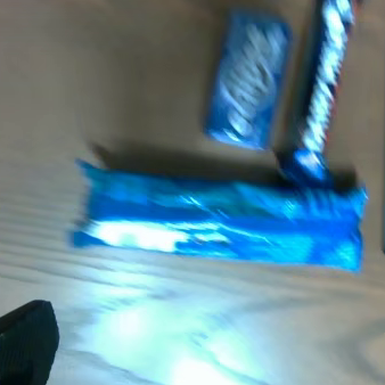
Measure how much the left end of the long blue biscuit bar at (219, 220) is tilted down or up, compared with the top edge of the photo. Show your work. Ends: left (76, 205); right (363, 235)
Result: up by 6 degrees
